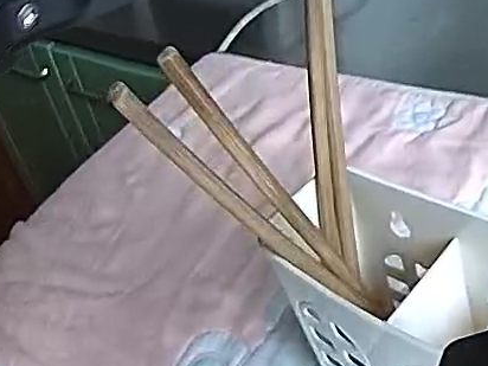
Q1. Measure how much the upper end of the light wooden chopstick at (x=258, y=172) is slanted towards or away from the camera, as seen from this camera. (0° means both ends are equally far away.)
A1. 41° towards the camera.

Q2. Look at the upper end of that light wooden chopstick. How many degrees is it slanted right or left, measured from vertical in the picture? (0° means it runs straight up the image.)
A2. 39° left.

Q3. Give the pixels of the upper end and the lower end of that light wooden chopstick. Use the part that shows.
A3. (x=164, y=50) and (x=360, y=289)

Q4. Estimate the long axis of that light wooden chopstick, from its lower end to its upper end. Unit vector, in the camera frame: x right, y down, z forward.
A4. x=-0.52, y=-0.58, z=-0.63

